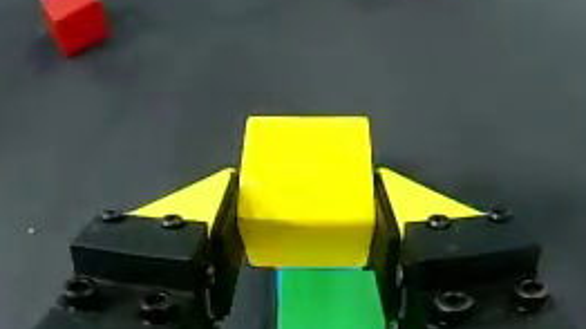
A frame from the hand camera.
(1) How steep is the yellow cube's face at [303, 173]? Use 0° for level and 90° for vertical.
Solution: 5°
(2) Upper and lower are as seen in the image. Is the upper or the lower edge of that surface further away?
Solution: upper
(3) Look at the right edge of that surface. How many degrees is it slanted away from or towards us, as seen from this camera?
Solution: 2° towards
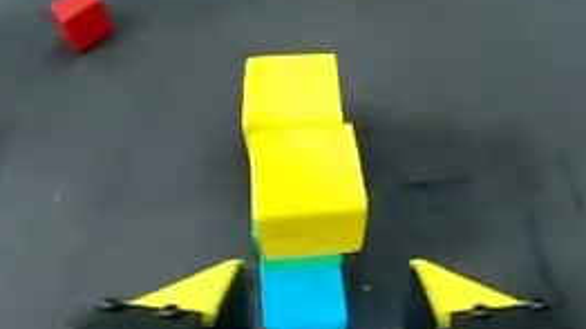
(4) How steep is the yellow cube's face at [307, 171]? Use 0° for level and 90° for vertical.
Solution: 4°
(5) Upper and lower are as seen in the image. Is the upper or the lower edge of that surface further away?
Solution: upper
